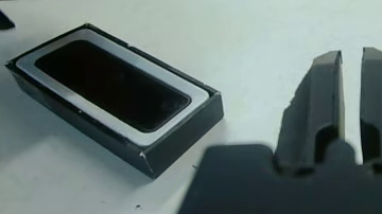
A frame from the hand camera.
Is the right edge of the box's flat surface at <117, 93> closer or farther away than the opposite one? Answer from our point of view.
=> Closer.
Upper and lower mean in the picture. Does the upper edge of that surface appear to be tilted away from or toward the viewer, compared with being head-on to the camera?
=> Away from the viewer.
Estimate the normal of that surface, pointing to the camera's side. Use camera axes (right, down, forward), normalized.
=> [-0.16, -0.65, -0.74]
